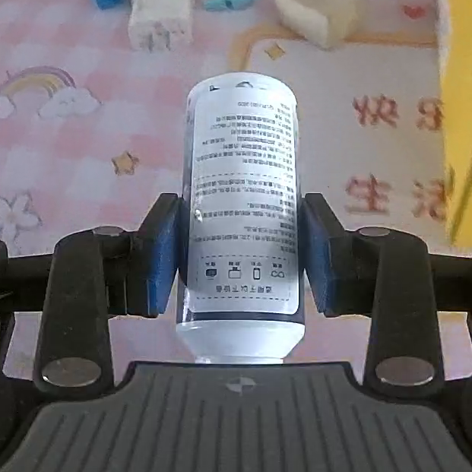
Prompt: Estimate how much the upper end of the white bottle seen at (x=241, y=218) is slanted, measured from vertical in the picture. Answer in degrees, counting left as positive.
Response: 1

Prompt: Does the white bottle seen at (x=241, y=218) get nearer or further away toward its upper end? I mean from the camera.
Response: Further away

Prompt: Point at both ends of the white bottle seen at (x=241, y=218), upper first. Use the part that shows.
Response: (x=238, y=73) and (x=244, y=363)

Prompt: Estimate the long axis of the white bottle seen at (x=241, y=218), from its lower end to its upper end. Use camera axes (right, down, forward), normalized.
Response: (-0.02, -0.96, 0.28)

